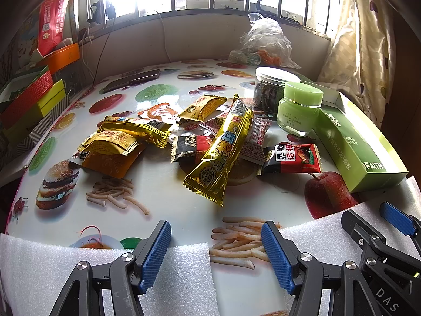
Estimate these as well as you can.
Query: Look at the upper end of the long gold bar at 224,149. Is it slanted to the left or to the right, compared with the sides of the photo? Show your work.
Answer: Ends: upper 248,102; lower 200,197
Result: right
